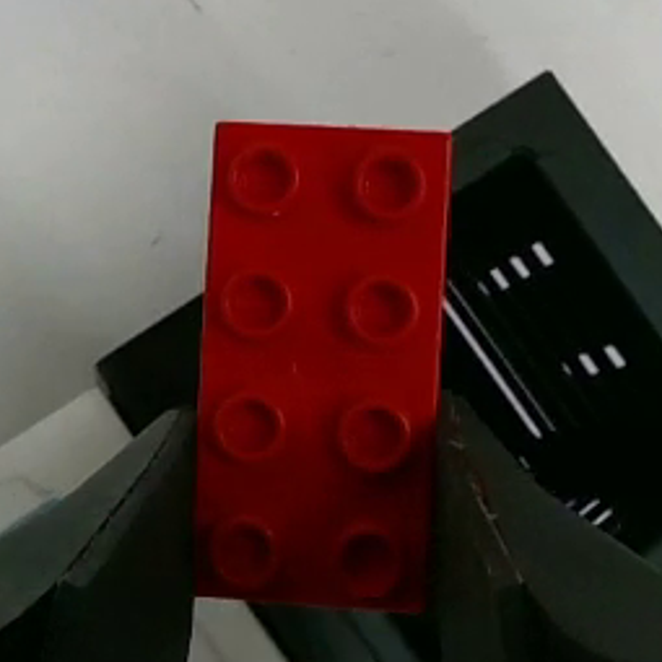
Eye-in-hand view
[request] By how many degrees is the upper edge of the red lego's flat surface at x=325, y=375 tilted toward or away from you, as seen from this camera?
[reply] 1° away
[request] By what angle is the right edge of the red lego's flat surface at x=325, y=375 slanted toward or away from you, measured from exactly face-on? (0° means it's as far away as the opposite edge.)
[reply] 6° toward
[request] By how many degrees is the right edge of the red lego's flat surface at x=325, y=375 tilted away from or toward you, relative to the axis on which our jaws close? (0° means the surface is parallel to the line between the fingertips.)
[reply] 4° toward
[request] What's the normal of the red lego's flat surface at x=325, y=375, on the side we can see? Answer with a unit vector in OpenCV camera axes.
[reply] (-0.10, -0.06, -0.99)
